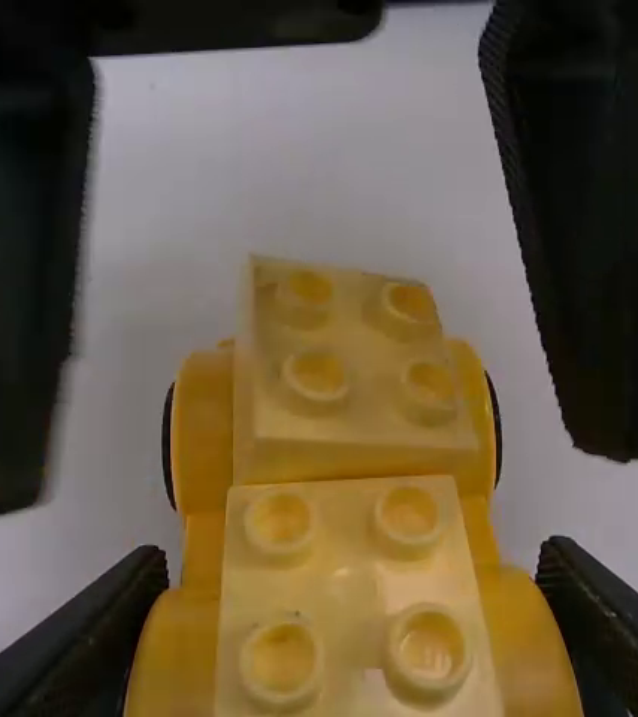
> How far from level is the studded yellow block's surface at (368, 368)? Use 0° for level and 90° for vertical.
14 deg.
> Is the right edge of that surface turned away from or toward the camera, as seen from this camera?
Away from the camera.
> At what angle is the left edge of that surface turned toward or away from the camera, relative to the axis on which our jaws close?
Toward the camera by 12 deg.
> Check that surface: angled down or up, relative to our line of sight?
Up.
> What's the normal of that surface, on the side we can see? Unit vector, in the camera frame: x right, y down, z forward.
[0.15, -0.56, -0.81]
